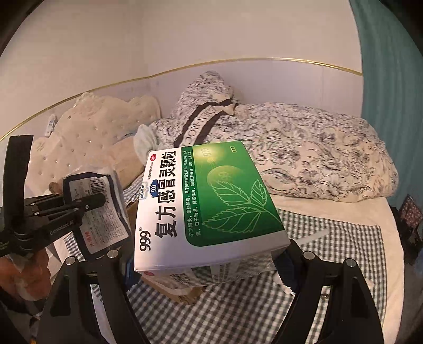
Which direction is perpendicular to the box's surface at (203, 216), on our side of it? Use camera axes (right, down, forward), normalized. (-0.04, -0.68, -0.74)
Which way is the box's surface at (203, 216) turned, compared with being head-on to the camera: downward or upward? Up
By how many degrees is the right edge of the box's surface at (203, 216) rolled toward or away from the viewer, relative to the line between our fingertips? 2 degrees toward
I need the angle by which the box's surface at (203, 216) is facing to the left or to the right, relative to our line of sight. 5 degrees left
